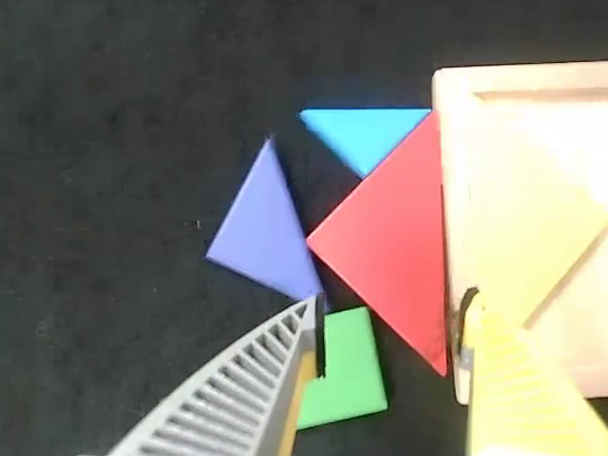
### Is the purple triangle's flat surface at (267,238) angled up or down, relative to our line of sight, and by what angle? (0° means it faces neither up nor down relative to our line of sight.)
6 degrees up.

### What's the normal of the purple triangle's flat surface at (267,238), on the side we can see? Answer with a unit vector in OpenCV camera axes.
(-0.07, -0.13, -0.99)

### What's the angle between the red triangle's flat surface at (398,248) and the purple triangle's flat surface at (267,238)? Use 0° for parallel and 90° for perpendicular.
0 degrees.

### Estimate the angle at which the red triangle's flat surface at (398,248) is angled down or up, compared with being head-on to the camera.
5 degrees up.

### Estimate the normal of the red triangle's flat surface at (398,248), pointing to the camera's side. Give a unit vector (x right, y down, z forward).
(-0.07, -0.13, -0.99)

